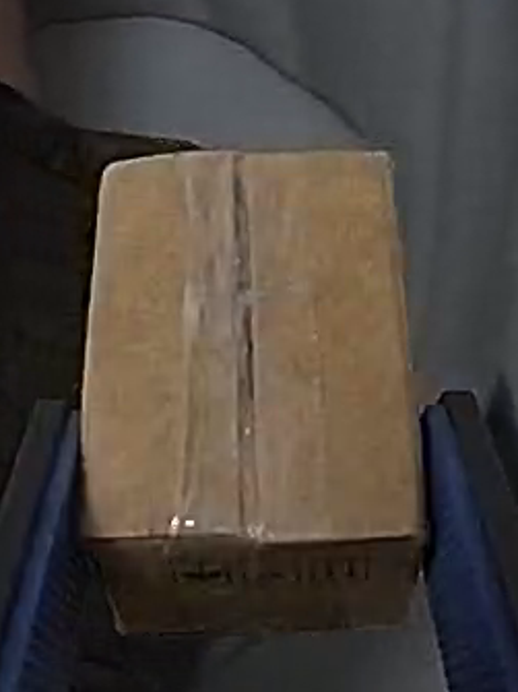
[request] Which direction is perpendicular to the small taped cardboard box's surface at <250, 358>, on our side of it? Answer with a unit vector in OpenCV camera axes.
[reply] (-0.04, -0.51, -0.86)
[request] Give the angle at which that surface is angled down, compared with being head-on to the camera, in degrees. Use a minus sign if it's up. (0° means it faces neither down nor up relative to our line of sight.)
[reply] -30
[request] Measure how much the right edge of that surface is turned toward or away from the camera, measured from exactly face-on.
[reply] Toward the camera by 3 deg
